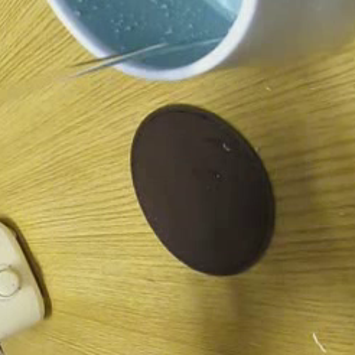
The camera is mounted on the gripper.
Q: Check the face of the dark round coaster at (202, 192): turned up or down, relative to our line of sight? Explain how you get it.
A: Normal (right, down, forward): (-0.61, 0.28, -0.74)
Result: Down
